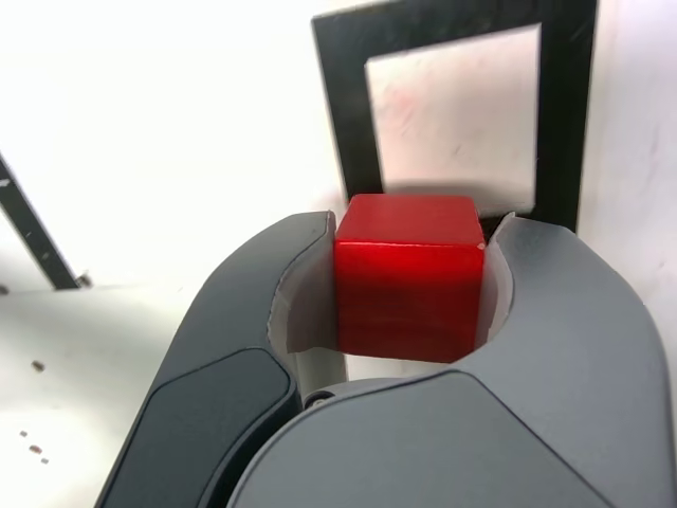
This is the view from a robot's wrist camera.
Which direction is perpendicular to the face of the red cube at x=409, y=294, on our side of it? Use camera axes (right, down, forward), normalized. x=-0.20, y=0.40, z=-0.89
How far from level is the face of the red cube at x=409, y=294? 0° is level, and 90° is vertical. 7 deg
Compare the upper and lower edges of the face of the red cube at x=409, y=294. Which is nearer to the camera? the upper edge
